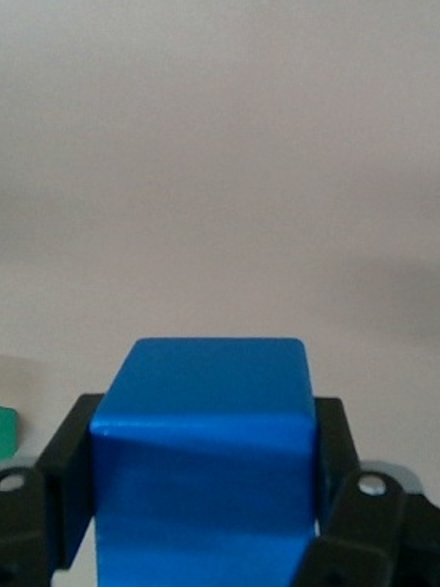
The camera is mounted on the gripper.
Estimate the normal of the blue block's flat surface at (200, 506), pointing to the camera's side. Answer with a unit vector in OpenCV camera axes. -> [-0.08, 0.22, -0.97]
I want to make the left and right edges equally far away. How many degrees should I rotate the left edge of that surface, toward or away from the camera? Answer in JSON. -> {"turn": "toward", "degrees": 7}
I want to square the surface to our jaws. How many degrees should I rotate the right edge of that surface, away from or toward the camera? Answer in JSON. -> {"turn": "away", "degrees": 2}
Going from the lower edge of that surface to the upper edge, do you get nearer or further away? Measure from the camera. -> nearer
